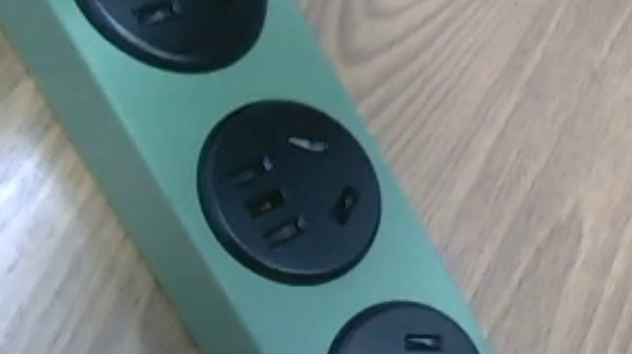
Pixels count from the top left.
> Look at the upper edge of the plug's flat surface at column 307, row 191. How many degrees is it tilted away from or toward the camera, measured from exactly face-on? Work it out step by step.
Normal (right, down, forward): (0.37, -0.34, -0.86)
Result: 21 degrees away
